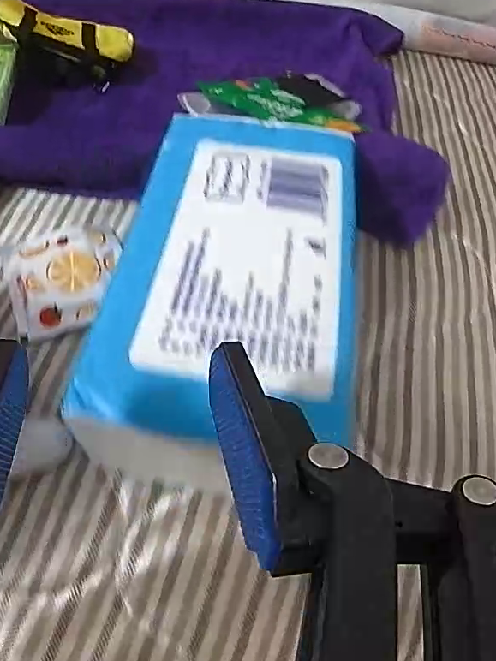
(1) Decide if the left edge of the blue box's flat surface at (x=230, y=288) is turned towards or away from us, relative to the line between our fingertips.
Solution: away
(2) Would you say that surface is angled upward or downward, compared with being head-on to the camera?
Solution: up
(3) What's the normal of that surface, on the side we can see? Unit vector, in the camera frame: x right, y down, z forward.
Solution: (0.05, -0.53, -0.84)
